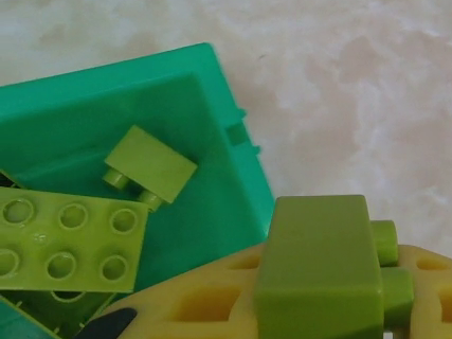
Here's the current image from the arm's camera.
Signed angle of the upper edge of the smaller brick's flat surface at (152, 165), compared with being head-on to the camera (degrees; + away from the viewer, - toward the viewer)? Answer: 4
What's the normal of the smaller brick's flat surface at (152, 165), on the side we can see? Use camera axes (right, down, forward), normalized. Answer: x=0.22, y=-0.07, z=-0.97
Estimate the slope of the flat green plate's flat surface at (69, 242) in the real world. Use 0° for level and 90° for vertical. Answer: 4°
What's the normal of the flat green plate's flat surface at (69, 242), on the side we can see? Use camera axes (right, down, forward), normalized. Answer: x=0.27, y=-0.16, z=-0.95
